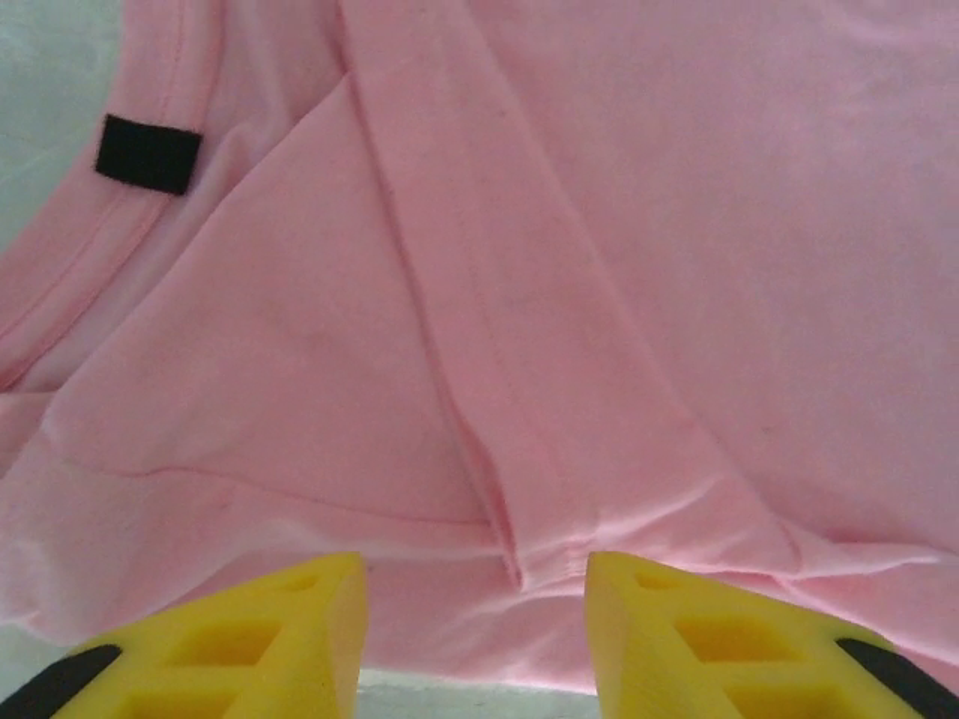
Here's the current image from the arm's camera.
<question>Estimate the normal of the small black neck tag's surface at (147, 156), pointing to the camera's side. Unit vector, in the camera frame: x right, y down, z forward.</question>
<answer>(0.20, 0.06, -0.98)</answer>
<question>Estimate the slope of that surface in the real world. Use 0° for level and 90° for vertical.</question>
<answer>0°</answer>
